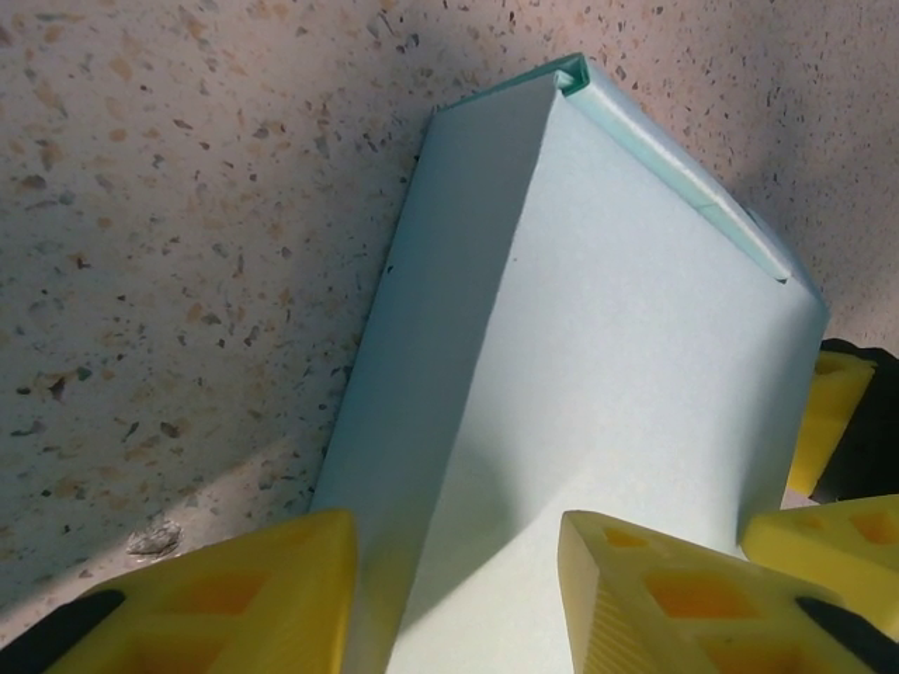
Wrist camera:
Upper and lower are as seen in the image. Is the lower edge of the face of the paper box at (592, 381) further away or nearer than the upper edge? Further away
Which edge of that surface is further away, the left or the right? The right edge
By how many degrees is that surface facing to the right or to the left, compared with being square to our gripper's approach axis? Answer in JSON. {"direction": "right", "degrees": 40}
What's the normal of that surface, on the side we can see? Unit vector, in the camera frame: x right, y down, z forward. [0.60, 0.13, -0.79]
